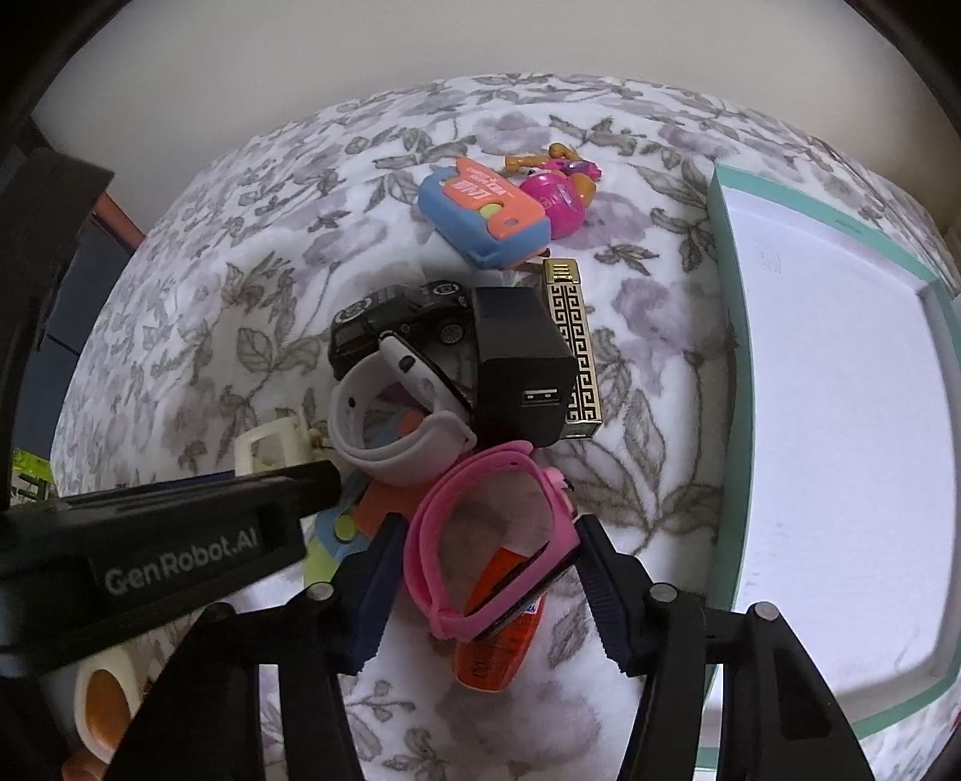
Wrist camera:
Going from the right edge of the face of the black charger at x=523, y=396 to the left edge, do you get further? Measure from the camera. No
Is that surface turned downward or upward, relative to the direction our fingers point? Down
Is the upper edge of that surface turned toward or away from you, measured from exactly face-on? Toward
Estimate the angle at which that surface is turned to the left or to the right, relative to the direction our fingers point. Right by 9°
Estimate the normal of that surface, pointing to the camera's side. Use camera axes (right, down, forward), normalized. x=0.11, y=0.65, z=-0.75
